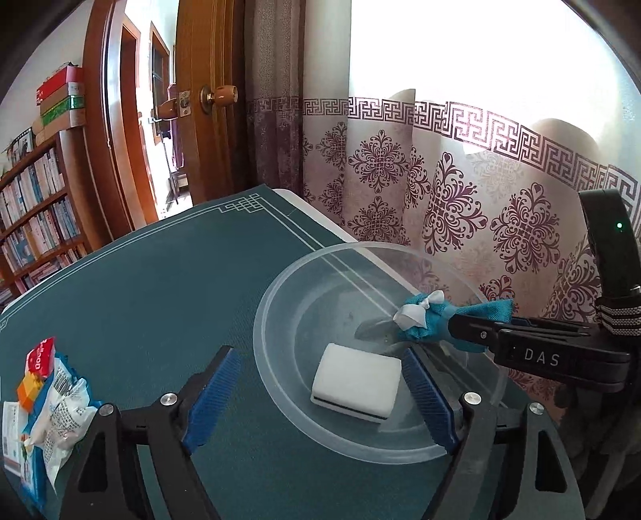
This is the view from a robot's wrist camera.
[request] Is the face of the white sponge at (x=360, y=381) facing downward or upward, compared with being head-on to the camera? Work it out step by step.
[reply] Normal (right, down, forward): [0.04, -0.79, -0.61]
Result: Up.
